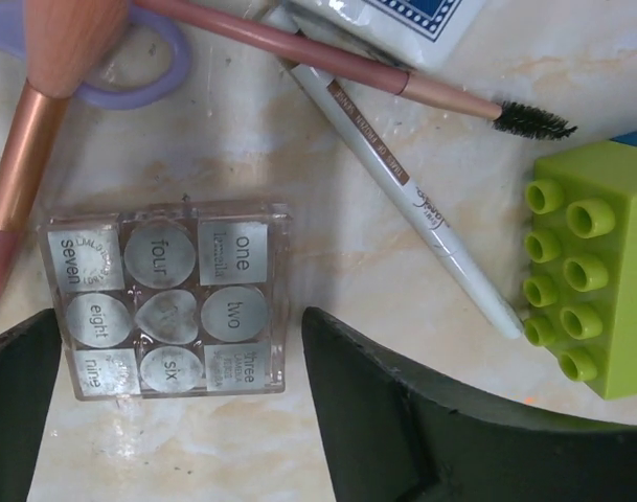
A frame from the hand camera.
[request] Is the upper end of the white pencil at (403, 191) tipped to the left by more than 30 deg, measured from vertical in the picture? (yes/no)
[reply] Yes
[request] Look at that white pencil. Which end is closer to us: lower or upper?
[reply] The upper end
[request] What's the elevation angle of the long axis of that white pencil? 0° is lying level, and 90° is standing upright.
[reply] 0 deg
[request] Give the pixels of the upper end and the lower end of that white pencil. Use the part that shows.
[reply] (299, 60) and (517, 337)
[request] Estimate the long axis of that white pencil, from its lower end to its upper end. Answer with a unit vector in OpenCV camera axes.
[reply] x=-0.58, y=-0.64, z=-0.50
